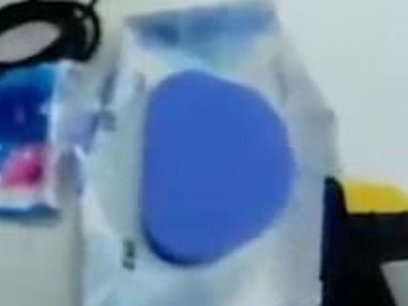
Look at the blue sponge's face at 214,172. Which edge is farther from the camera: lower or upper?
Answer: Upper.
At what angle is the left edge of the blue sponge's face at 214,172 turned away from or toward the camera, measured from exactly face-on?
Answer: 5 degrees toward.
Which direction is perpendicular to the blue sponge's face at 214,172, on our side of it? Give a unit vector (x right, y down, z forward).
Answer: x=0.05, y=-0.55, z=-0.83
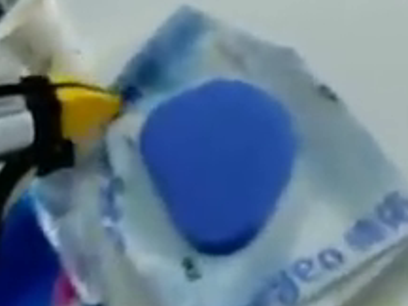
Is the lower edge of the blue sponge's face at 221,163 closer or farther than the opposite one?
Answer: Closer.
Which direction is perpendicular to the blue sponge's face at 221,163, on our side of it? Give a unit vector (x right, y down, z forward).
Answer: x=-0.47, y=-0.55, z=-0.69
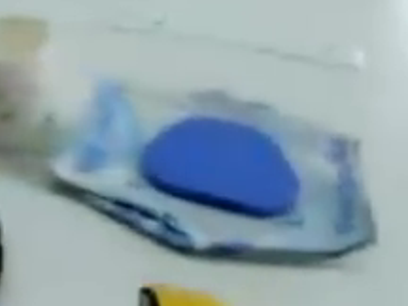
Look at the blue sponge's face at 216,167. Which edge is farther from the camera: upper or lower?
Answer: Upper.
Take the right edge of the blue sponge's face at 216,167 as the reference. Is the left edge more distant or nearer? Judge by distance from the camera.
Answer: Nearer.
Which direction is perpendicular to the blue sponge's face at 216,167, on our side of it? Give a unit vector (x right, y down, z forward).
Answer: x=0.15, y=-0.69, z=-0.71
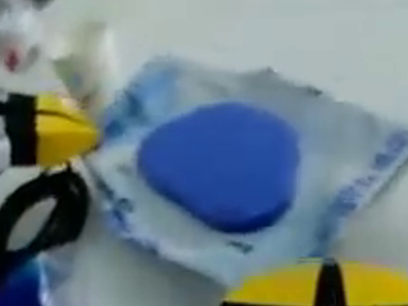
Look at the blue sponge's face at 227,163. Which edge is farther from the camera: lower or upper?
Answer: Upper.
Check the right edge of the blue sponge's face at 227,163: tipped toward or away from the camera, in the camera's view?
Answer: Toward.
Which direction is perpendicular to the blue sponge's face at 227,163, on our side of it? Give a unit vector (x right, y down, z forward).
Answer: x=-0.41, y=-0.57, z=-0.71
